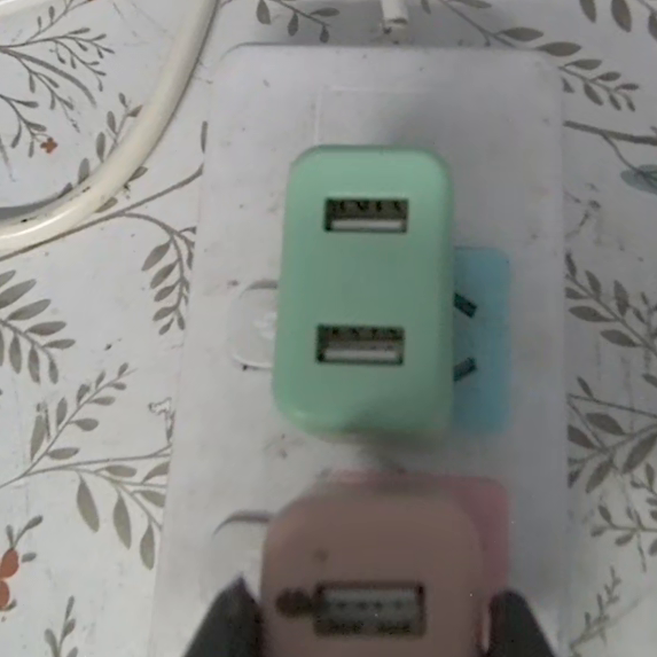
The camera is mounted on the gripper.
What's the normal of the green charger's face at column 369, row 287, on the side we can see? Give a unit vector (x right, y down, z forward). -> (-0.11, -0.15, -0.98)
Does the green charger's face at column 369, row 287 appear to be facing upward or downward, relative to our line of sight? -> up
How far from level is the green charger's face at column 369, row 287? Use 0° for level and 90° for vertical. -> 2°
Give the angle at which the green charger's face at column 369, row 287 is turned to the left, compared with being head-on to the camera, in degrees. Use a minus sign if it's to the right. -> 3
